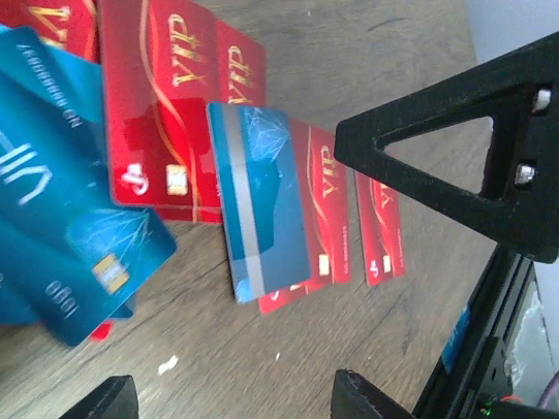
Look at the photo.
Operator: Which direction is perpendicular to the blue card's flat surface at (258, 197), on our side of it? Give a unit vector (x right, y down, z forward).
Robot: [0.76, -0.12, -0.63]
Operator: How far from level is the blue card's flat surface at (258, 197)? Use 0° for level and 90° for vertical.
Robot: 1 degree
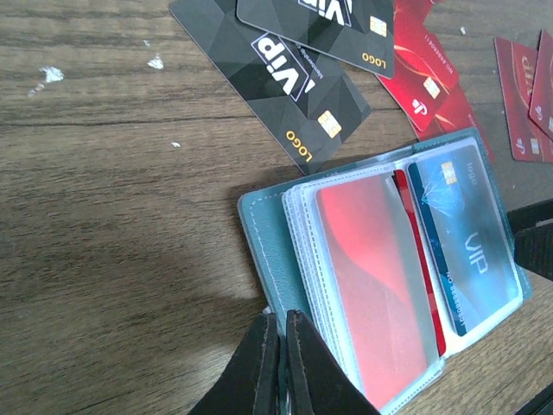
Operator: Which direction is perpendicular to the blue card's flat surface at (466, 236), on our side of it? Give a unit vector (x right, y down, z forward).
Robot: [0.44, -0.14, -0.89]
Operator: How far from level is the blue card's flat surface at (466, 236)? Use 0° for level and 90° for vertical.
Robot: 0 degrees
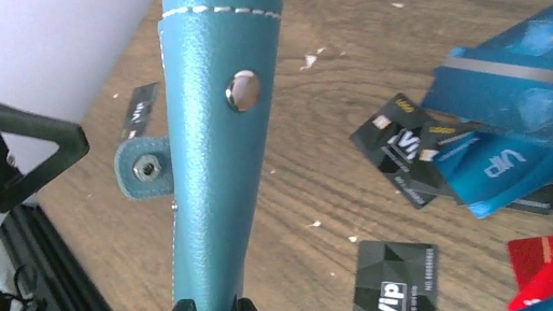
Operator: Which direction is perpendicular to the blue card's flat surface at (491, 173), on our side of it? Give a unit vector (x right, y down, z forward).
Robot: [-0.51, -0.40, -0.76]
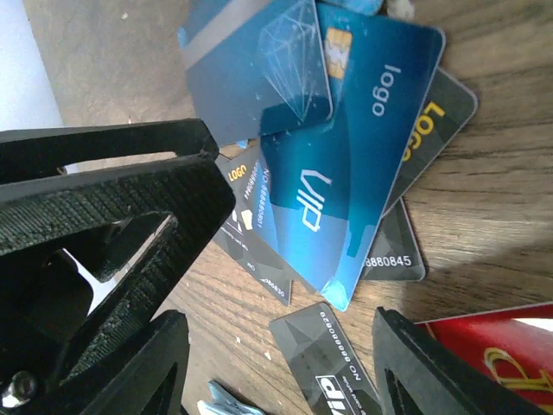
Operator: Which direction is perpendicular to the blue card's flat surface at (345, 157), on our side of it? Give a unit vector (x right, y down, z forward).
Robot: [-0.77, 0.27, -0.57]
